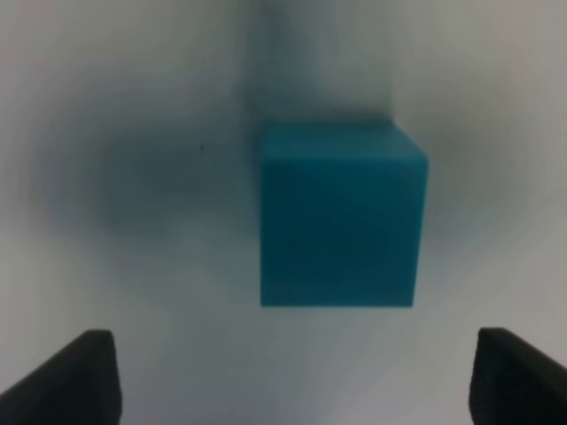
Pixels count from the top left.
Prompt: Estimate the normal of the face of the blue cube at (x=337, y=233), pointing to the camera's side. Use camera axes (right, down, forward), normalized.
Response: (0.03, 0.30, -0.95)

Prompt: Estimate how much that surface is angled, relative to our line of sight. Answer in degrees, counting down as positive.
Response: 20

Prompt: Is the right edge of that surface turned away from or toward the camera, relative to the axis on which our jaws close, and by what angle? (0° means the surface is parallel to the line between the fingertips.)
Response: away by 2 degrees

